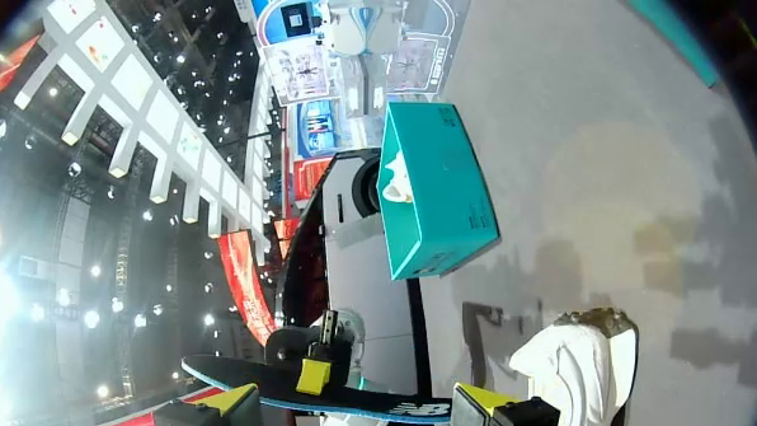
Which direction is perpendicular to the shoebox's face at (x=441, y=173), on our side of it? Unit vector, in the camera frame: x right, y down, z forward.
(0.10, -0.40, -0.91)

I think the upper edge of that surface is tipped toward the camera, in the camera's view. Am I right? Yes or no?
no

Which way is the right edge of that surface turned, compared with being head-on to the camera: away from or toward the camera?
away

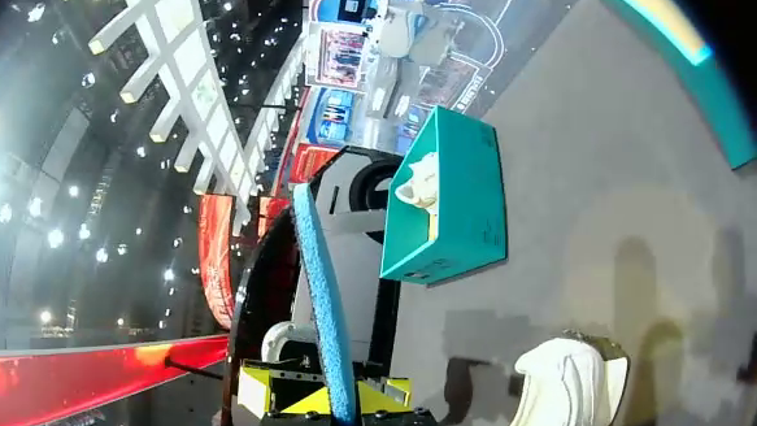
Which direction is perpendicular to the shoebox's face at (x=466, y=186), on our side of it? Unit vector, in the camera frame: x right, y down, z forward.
(0.26, -0.38, -0.89)

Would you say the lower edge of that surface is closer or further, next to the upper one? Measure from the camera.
closer

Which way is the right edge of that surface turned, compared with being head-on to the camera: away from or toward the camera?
away

